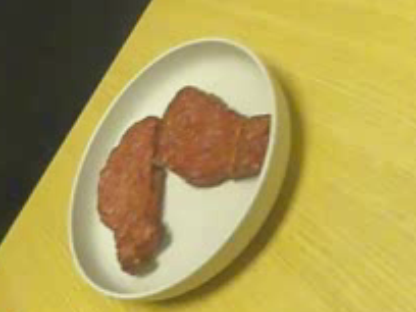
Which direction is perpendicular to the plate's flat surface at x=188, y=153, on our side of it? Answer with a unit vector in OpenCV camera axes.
[-0.67, -0.39, -0.63]
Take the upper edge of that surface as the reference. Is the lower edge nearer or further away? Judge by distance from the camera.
nearer
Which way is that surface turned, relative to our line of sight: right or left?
left
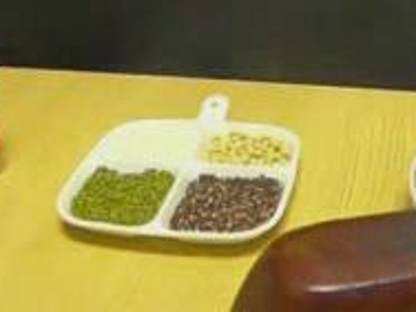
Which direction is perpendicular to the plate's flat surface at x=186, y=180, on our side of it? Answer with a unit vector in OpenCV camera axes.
[-0.07, -0.86, -0.50]
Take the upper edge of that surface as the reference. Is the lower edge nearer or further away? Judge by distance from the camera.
nearer
